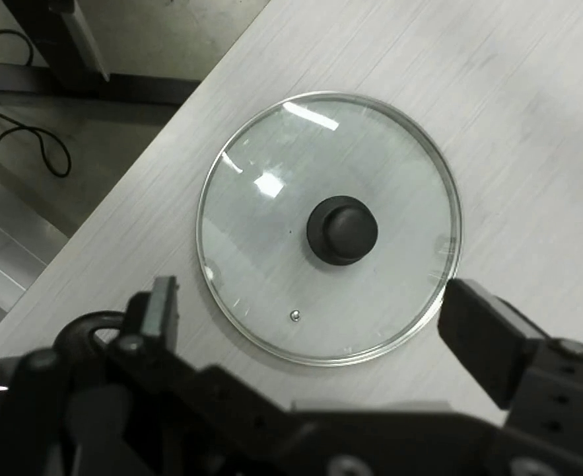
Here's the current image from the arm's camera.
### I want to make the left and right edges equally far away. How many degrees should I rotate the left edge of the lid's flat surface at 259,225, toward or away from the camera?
Turn it 10° away from the camera.

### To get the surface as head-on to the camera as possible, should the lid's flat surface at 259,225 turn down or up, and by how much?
0°.

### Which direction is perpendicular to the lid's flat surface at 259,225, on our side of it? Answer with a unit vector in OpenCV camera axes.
x=0.23, y=0.03, z=-0.97

